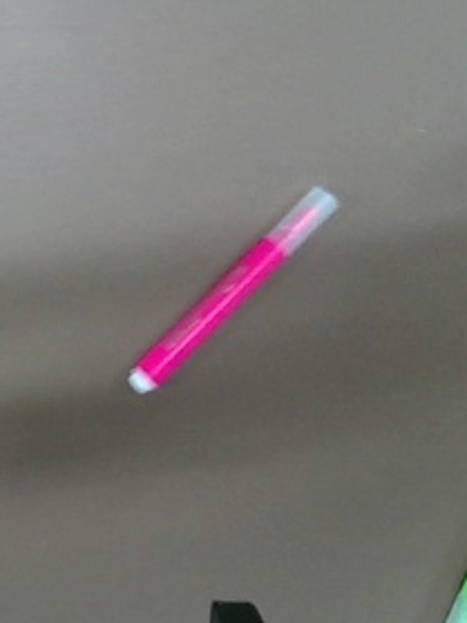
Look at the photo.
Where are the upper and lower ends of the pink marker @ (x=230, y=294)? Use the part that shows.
(x=329, y=193) and (x=135, y=390)
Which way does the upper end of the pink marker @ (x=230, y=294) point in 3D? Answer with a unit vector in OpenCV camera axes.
(0.69, -0.72, 0.11)
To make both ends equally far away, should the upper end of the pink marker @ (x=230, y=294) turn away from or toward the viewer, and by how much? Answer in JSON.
{"turn": "toward", "degrees": 7}
